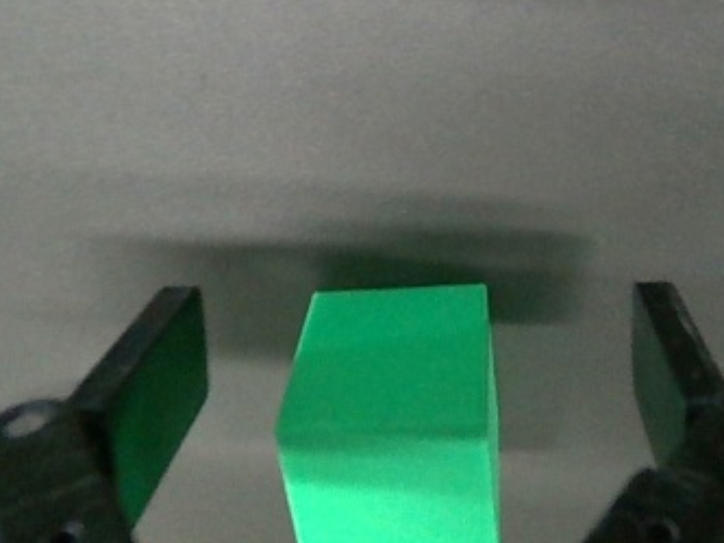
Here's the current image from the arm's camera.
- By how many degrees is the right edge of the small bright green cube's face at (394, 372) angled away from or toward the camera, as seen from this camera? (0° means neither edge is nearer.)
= 9° toward the camera
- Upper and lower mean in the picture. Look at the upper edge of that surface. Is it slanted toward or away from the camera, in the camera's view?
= away from the camera
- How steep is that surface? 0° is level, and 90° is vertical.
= 90°
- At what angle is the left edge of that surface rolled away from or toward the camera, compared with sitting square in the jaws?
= 3° away from the camera
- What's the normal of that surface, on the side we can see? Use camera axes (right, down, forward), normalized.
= [-0.12, -0.80, -0.59]
